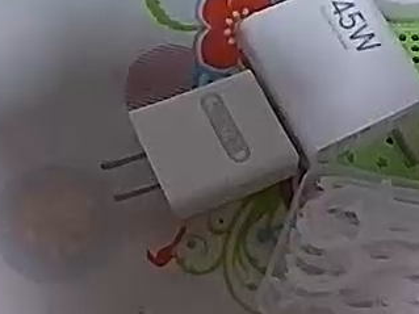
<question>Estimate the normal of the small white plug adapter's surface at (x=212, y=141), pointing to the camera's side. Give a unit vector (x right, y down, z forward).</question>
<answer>x=-0.05, y=-0.27, z=-0.96</answer>
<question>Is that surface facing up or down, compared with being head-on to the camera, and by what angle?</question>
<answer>Up by 17°.</answer>
